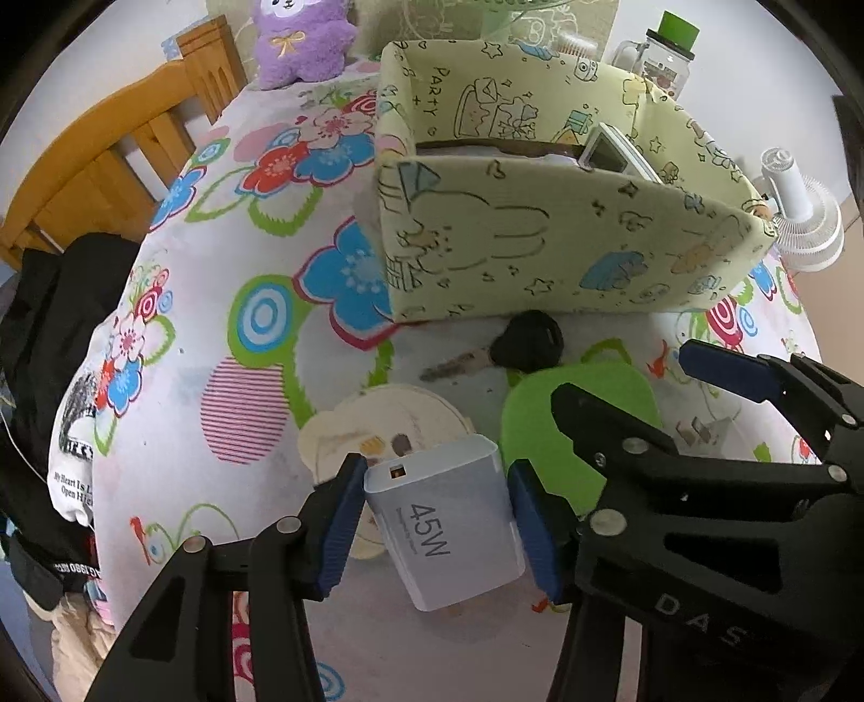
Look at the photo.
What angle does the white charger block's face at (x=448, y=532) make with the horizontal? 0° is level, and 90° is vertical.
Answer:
18°
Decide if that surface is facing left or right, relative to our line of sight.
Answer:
right
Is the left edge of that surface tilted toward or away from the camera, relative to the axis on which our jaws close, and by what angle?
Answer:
8° toward the camera
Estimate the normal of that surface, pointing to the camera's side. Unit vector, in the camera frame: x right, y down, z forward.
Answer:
[0.15, -0.08, -0.99]
